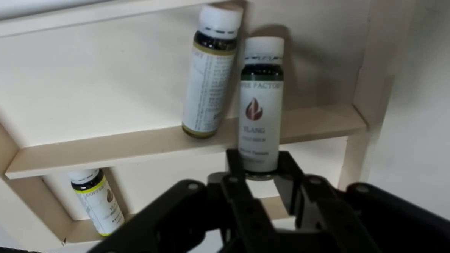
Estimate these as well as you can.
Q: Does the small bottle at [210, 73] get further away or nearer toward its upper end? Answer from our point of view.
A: Nearer.
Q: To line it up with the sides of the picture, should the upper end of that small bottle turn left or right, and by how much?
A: Turn it left by 11 degrees.
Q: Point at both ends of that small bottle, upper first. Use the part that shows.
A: [224, 2] and [197, 137]
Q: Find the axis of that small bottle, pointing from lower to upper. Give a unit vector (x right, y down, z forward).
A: (0.21, -0.82, -0.54)
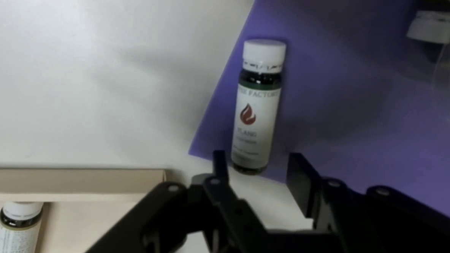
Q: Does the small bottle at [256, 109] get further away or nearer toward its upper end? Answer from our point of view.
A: Nearer.
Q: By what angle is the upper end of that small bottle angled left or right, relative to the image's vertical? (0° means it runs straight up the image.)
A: Right by 6 degrees.
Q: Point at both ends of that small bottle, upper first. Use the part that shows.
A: [264, 39] and [249, 174]
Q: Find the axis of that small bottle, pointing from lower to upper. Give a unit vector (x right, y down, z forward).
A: (0.06, -0.93, -0.36)
